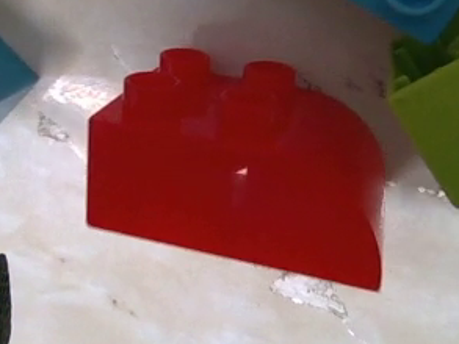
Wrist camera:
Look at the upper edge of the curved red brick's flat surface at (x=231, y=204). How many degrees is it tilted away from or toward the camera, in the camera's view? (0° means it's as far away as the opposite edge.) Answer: 29 degrees toward the camera
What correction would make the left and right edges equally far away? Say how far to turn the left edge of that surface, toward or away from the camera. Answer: Turn it 16 degrees toward the camera
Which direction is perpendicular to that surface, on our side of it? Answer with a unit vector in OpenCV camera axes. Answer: [-0.25, 0.42, -0.87]
